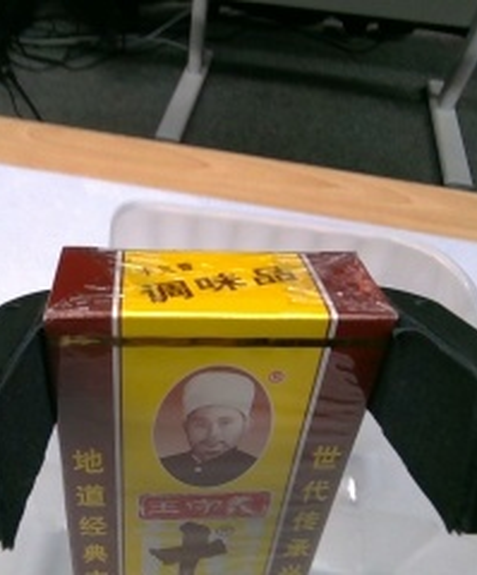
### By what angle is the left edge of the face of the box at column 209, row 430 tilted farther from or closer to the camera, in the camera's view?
8 degrees closer.

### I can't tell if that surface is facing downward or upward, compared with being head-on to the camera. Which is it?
Down.

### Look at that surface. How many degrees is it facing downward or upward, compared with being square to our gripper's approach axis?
10 degrees down.

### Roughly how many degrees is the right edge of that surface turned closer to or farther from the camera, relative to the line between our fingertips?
2 degrees farther.

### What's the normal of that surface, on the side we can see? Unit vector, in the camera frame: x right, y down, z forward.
[0.15, 0.46, -0.87]

